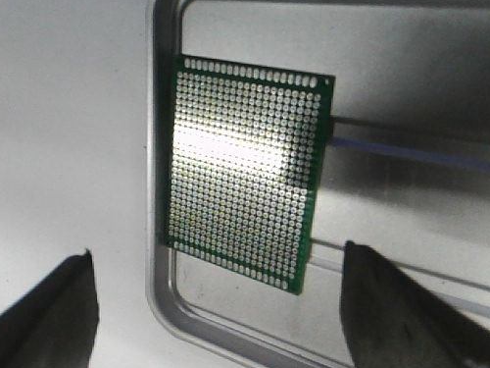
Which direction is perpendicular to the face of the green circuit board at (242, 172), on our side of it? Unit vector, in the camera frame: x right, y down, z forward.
[-0.44, 0.29, -0.85]
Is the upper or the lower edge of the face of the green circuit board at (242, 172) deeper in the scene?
The lower edge
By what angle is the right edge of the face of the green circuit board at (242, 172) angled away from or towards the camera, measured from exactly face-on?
27 degrees towards the camera
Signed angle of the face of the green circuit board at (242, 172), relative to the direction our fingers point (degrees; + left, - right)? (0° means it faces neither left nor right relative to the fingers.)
30
